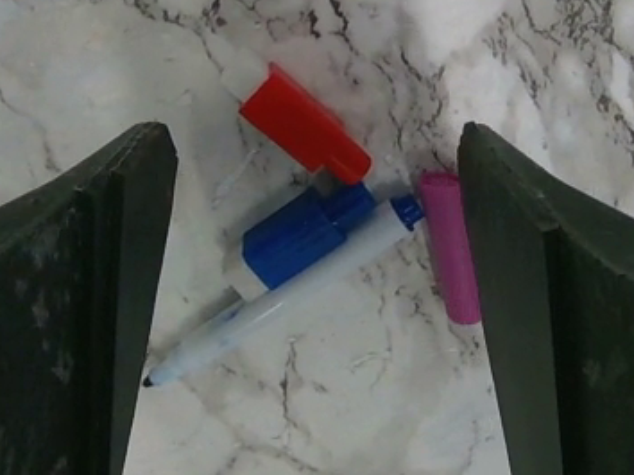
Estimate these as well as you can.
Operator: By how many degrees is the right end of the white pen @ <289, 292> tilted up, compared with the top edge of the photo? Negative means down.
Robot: 32
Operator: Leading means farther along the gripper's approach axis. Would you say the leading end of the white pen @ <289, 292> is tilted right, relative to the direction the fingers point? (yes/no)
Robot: yes
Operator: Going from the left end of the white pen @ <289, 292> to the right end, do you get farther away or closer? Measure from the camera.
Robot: closer
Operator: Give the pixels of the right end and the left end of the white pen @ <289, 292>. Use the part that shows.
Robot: <421, 208> and <144, 384>
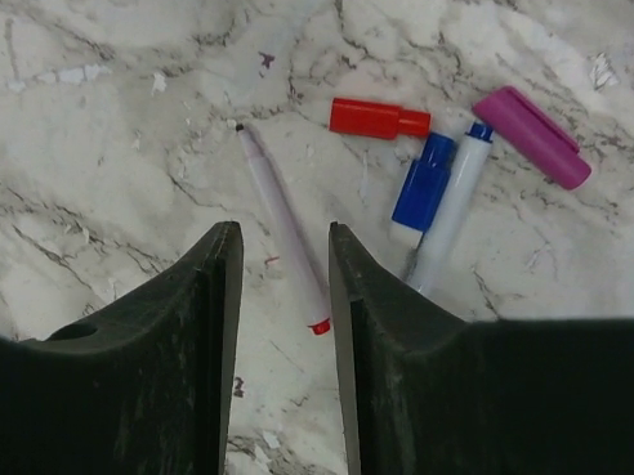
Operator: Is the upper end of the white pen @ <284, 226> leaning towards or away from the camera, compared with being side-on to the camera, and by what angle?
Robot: towards by 7 degrees
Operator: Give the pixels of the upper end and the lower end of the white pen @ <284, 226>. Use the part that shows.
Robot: <242, 123> and <326, 332>
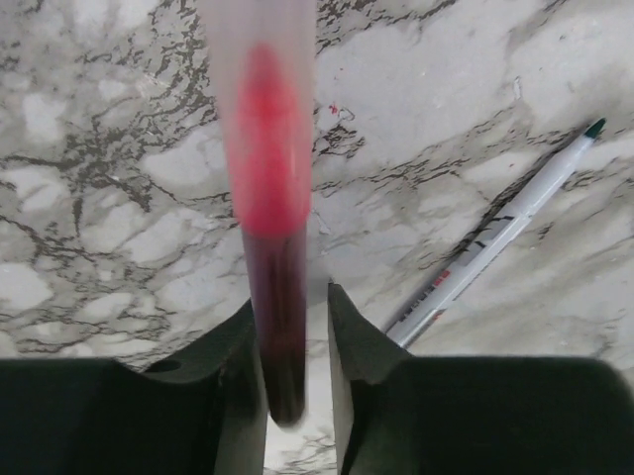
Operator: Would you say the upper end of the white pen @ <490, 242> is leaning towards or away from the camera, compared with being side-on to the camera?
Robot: towards
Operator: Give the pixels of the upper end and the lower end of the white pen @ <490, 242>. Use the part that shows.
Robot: <605, 120> and <395, 343>
